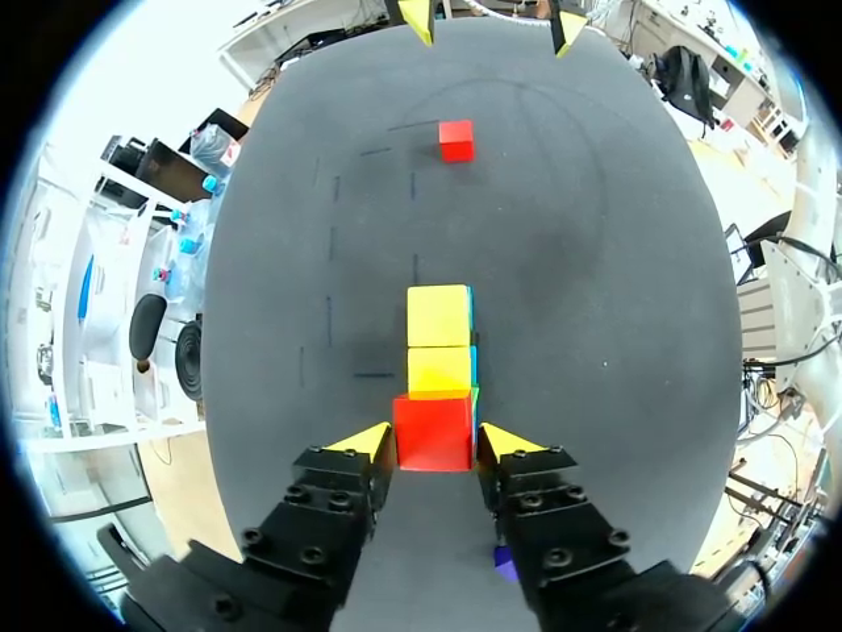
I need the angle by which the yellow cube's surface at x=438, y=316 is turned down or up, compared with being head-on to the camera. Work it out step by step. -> Normal (right, down, forward): [-0.19, -0.13, -0.97]
Result: 7 deg up
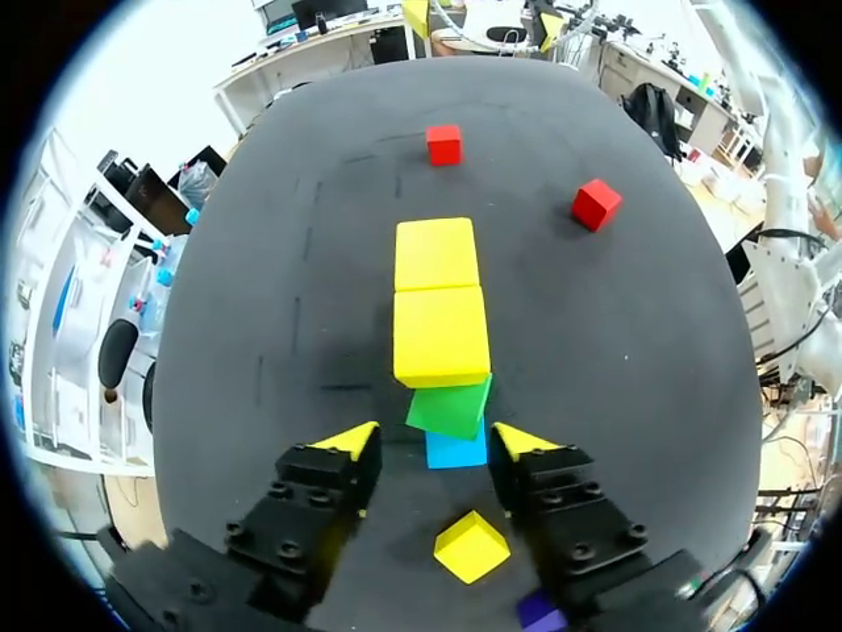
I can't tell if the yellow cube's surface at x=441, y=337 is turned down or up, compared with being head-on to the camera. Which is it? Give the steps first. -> Normal (right, down, forward): [-0.12, -0.39, -0.92]
Result: up
